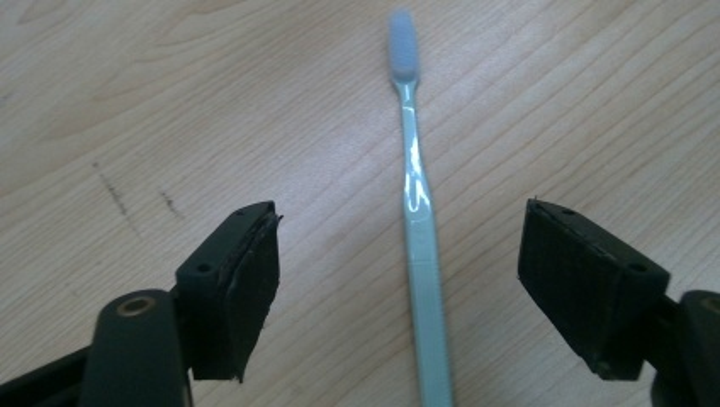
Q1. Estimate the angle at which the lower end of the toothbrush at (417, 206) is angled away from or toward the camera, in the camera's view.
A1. toward the camera by 2°

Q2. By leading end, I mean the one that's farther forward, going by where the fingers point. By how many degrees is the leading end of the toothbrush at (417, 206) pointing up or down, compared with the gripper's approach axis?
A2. up by 70°

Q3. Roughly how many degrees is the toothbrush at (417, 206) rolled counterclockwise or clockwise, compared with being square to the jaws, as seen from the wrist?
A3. counterclockwise by 6°

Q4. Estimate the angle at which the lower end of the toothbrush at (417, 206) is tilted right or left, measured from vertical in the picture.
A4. right by 6°

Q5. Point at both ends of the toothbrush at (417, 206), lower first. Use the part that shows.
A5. (436, 406) and (397, 11)

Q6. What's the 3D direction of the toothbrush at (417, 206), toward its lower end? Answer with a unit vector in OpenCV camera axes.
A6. [0.09, 0.99, -0.05]

